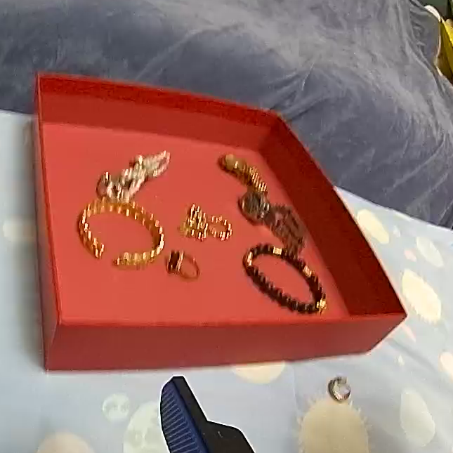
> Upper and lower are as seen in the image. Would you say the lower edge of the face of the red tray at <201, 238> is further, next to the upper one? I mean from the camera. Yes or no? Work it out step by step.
Normal (right, down, forward): x=0.41, y=-0.69, z=-0.60
Result: no
